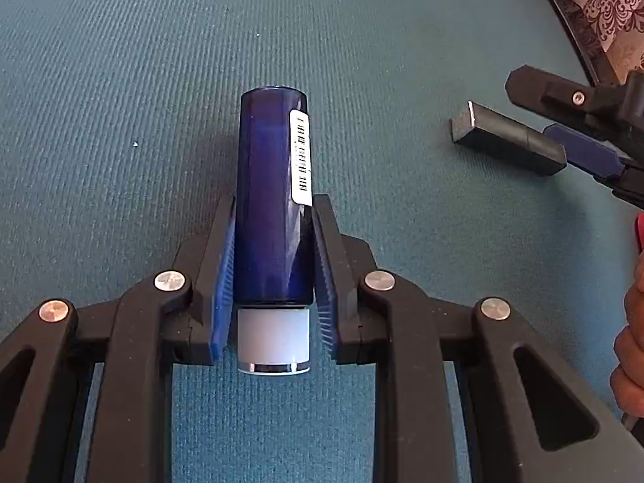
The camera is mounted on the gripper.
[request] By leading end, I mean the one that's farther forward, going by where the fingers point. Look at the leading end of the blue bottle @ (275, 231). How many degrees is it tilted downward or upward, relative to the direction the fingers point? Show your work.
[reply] Ends: upper (277, 86); lower (271, 374)
Axis, lower to upper (right, down, forward): [-0.01, -1.00, 0.05]
Fingers: [-0.13, -0.57, 0.81]
Result: Upward by 52 degrees.
